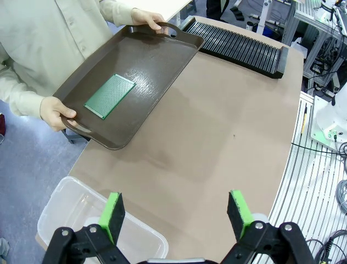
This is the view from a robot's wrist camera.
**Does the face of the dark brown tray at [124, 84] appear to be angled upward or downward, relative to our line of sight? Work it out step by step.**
Normal (right, down, forward): [-0.09, -0.48, -0.87]
Result: up

